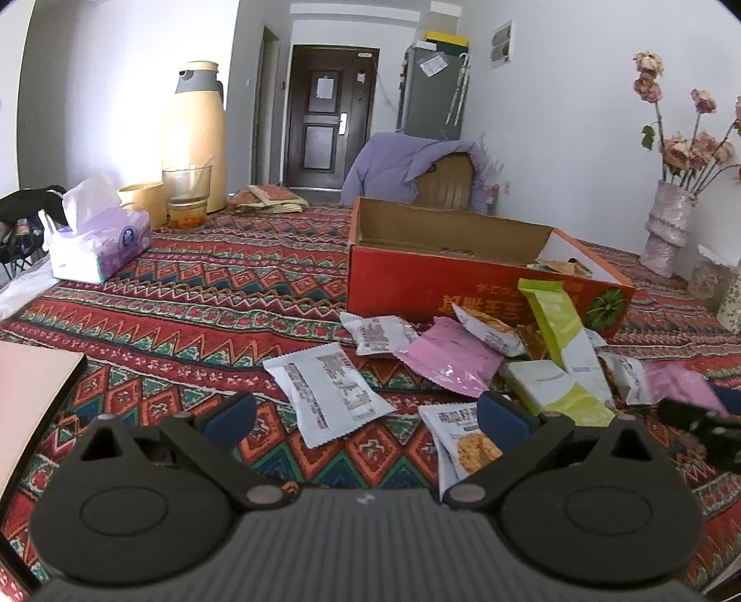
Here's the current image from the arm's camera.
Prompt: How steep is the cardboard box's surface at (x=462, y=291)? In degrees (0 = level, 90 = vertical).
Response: 88°

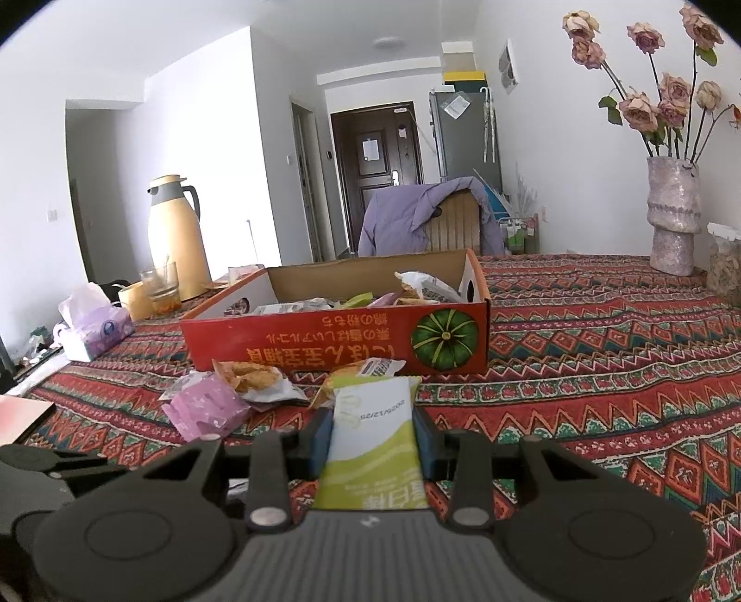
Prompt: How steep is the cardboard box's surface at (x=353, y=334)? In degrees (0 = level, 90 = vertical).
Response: 88°

